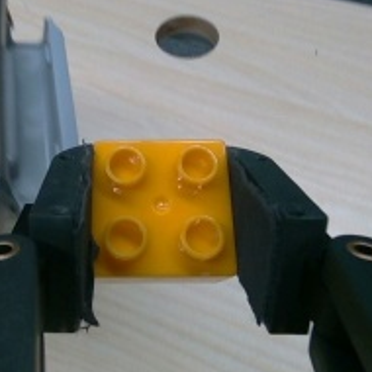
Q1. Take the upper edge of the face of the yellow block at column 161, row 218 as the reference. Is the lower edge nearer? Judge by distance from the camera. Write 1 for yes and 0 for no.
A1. 1

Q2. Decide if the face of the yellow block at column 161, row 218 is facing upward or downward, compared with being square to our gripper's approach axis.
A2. up

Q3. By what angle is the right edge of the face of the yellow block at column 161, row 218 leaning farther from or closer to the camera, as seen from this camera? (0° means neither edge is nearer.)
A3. 5° farther

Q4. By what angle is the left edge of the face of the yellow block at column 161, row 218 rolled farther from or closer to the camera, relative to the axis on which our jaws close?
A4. 1° farther

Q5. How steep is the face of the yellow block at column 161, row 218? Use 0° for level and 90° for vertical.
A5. 12°

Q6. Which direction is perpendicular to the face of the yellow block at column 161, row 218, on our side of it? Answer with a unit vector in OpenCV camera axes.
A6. (0.13, -0.30, -0.94)

